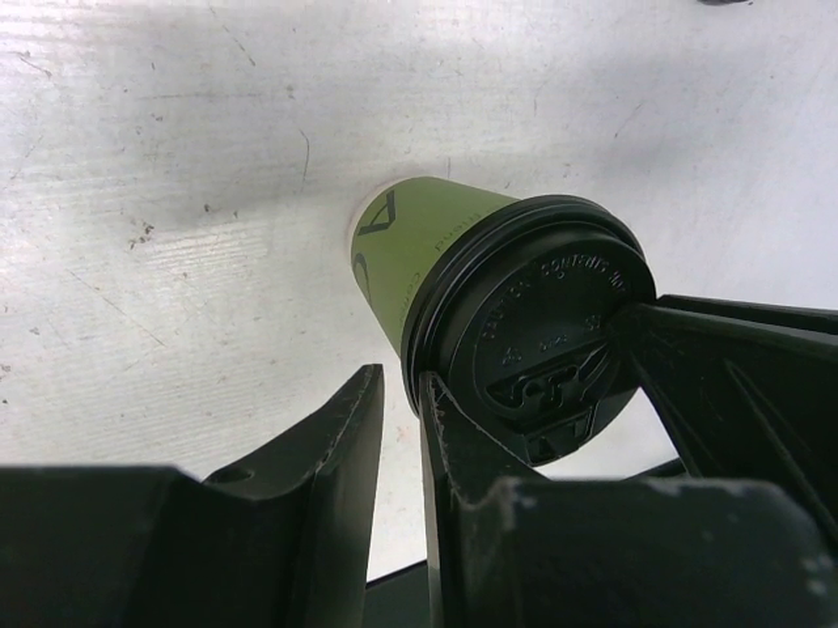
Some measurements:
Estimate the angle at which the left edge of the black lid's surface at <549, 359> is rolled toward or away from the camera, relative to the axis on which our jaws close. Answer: Toward by 23°.
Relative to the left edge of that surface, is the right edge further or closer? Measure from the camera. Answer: Further.
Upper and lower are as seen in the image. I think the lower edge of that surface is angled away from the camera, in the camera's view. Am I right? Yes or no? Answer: Yes.
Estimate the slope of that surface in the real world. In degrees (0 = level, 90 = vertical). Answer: 8°.
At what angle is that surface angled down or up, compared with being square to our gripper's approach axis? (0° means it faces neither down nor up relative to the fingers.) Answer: Up by 30°.
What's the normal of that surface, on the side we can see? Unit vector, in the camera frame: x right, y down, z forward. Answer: x=0.38, y=0.32, z=-0.87
